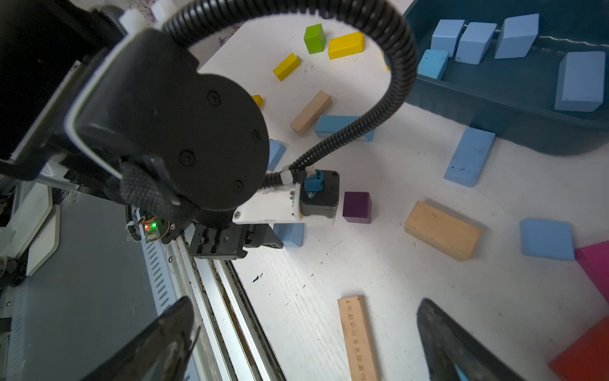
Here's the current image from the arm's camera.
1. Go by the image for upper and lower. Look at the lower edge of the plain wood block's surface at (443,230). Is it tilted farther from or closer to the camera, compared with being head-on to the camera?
closer to the camera
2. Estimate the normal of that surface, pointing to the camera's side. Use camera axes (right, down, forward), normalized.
(-0.36, -0.37, -0.86)
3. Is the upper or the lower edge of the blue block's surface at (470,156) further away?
the upper edge
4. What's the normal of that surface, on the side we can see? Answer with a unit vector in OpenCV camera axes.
(-0.38, -0.35, -0.85)
